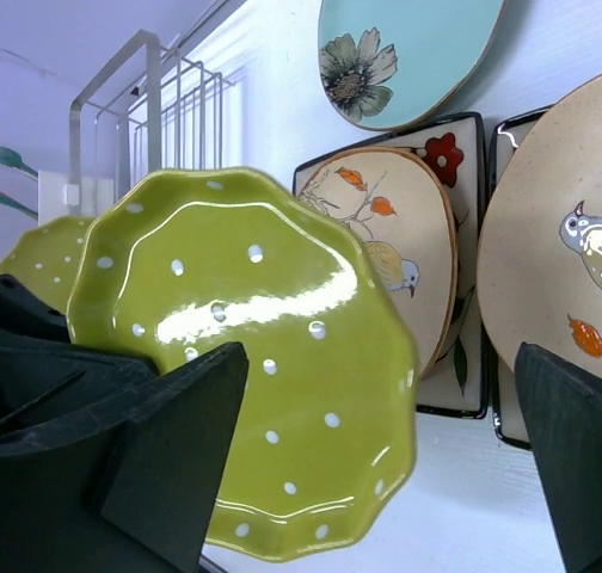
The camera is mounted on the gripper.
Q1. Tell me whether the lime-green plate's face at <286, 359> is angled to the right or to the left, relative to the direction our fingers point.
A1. to the left

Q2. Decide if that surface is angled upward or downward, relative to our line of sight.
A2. downward

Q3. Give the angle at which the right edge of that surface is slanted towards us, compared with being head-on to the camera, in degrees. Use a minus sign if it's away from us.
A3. 33

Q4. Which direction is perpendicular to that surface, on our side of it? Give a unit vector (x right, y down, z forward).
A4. (-0.49, 0.18, -0.85)

